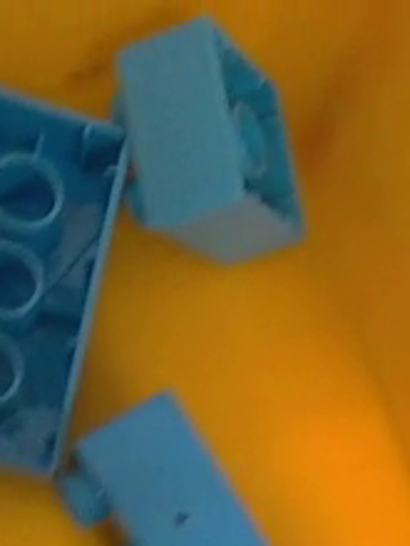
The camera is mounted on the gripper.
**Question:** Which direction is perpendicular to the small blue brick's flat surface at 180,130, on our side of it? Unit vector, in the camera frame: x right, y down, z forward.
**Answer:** [-0.35, -0.20, -0.92]

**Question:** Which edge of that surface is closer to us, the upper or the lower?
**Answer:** the lower edge

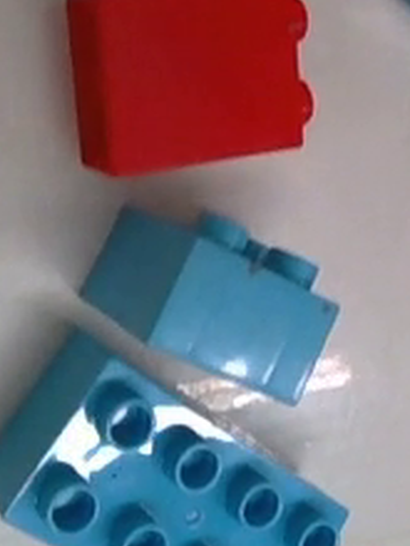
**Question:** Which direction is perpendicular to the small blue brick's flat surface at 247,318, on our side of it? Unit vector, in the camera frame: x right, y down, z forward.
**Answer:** [0.42, 0.22, -0.88]

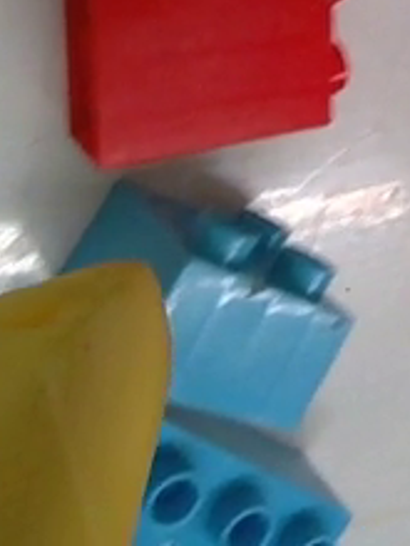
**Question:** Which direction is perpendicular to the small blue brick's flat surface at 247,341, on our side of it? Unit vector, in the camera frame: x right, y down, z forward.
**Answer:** [0.37, 0.42, -0.83]

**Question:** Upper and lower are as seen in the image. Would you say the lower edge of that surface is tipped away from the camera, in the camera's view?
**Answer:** yes

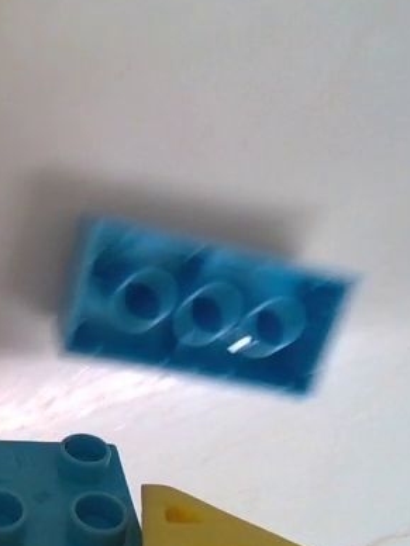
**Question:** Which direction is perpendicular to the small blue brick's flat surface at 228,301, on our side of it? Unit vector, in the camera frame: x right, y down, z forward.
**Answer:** [0.35, 0.17, -0.92]

